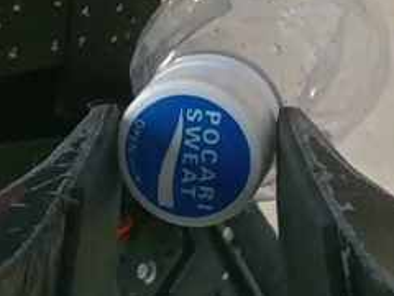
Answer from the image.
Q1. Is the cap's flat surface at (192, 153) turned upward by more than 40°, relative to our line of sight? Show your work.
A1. Normal (right, down, forward): x=-0.14, y=0.37, z=-0.92
Result: nope

